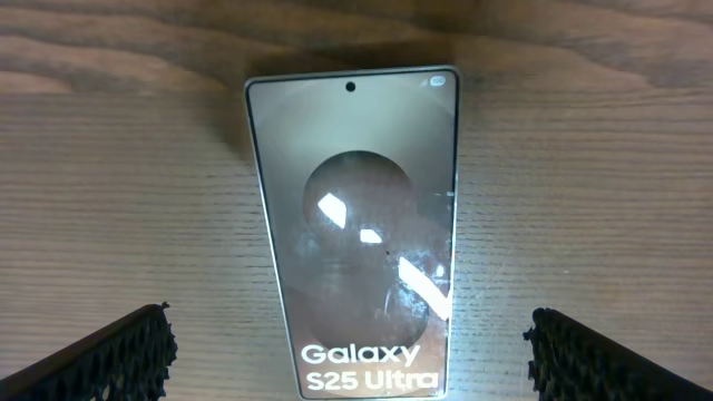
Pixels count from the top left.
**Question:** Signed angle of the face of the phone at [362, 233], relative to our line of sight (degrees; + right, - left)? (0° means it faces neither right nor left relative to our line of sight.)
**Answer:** -2

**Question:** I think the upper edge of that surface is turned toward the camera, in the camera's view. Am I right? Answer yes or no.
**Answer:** Yes.

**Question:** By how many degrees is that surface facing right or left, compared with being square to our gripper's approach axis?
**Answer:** 2 degrees left.

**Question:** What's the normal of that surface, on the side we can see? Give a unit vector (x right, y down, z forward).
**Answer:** [-0.05, 0.38, -0.93]

